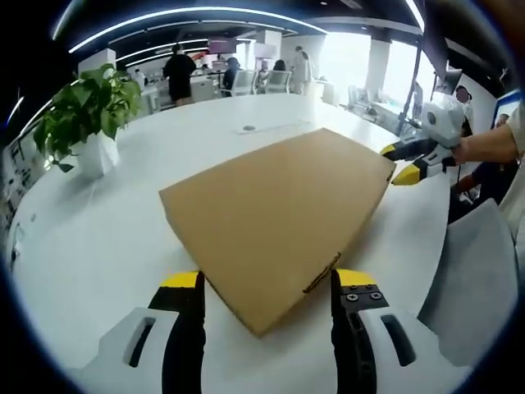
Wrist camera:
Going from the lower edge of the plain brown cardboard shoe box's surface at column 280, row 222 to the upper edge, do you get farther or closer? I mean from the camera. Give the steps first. Normal (right, down, forward): x=0.02, y=-0.74, z=-0.67
Result: Farther.
